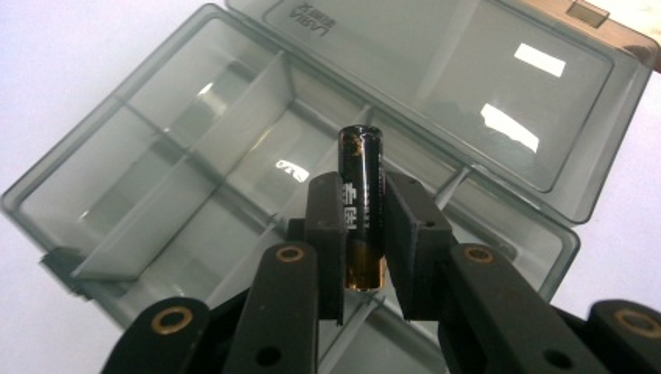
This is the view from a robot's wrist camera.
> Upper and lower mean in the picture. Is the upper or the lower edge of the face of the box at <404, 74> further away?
upper
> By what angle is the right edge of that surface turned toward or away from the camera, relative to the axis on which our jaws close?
toward by 3°
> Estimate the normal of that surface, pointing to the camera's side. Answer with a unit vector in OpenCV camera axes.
[-0.05, -0.28, -0.96]
